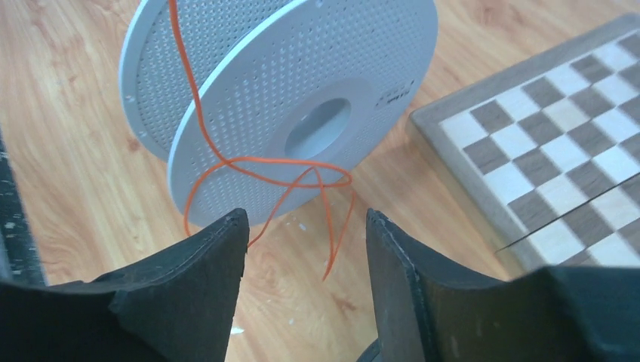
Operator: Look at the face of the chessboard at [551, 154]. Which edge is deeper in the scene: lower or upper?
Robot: the upper edge
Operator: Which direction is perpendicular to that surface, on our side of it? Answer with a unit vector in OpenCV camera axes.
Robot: [-0.03, -0.41, -0.91]
